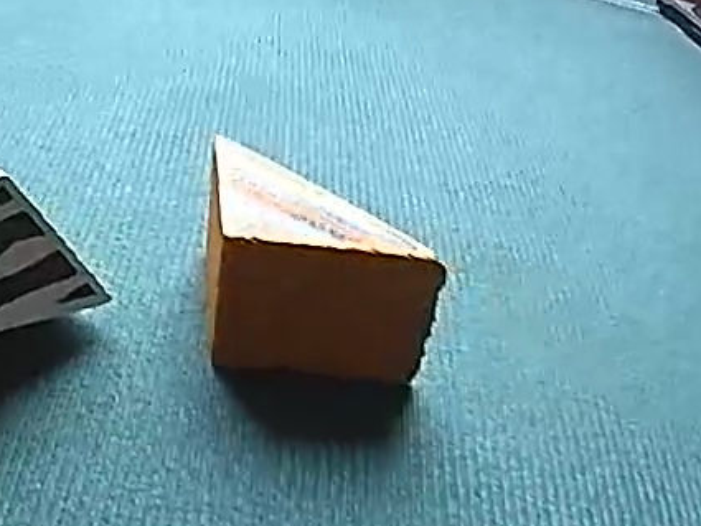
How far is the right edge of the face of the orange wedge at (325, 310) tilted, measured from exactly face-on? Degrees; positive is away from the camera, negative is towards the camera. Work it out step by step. Normal (right, down, forward): (0.10, 0.53, -0.84)
Result: 5
